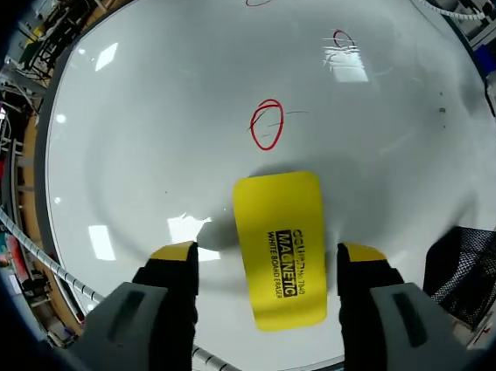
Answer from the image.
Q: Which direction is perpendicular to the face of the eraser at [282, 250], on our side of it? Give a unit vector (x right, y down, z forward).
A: [-0.11, -0.01, -0.99]
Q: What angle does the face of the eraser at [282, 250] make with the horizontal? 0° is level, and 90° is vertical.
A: 1°
